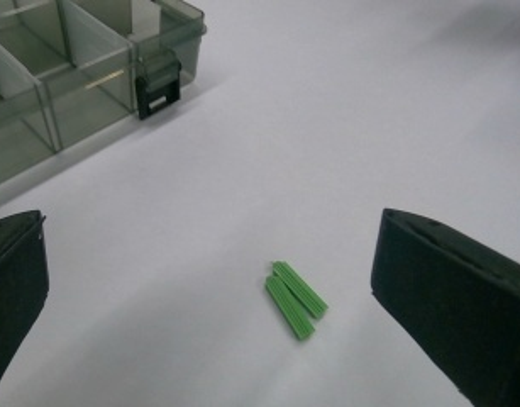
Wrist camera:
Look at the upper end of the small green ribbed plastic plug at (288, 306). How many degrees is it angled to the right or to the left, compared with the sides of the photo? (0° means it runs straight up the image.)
34° left.
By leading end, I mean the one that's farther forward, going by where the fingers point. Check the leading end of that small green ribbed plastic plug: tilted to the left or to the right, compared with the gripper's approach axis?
Left.
